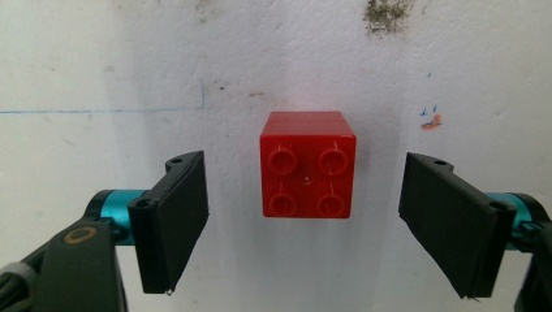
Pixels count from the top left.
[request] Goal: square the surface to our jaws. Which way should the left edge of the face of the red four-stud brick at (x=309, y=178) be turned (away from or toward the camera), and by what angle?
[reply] turn it 5 degrees toward the camera
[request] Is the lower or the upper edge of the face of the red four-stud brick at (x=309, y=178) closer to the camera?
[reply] upper
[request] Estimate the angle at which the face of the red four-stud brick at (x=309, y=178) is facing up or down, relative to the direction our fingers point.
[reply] 1 degree down
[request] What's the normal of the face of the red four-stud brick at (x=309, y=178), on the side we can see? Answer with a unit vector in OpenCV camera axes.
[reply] x=-0.09, y=0.31, z=-0.95
